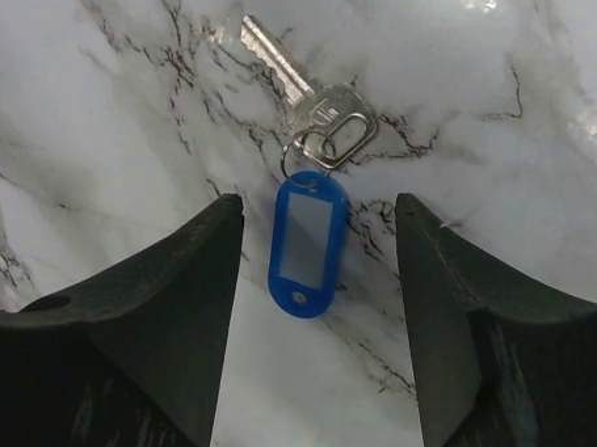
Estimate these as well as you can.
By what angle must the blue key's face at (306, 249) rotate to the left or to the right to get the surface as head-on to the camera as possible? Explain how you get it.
Normal (right, down, forward): [-0.30, 0.34, -0.89]
Result: Turn it to the right by 18°.
